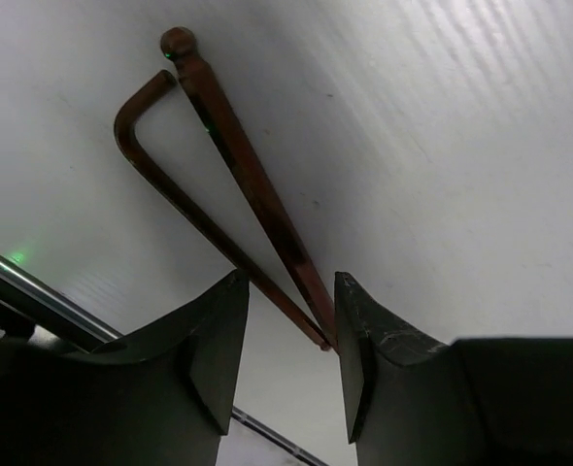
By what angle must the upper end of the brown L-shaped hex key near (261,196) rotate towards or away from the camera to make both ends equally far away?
Turn it 28° away from the camera
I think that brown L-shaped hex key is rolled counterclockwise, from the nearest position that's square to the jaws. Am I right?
Yep
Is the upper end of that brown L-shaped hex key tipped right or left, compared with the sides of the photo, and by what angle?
29° left
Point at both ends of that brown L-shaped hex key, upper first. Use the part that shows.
(170,29) and (343,344)
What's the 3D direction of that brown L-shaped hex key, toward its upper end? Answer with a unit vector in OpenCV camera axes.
(-0.41, -0.77, -0.49)
